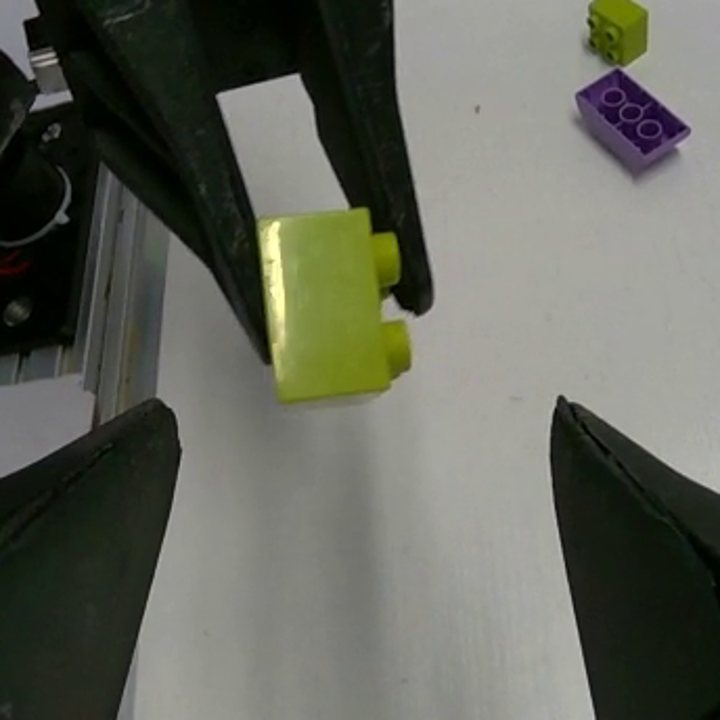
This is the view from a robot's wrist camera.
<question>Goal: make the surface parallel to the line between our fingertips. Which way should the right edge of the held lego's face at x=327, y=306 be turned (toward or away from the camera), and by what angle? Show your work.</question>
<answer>Normal (right, down, forward): x=0.05, y=-0.13, z=-0.99
Line between the fingertips: x=1.00, y=0.01, z=-0.05
Result: turn it 5° toward the camera</answer>
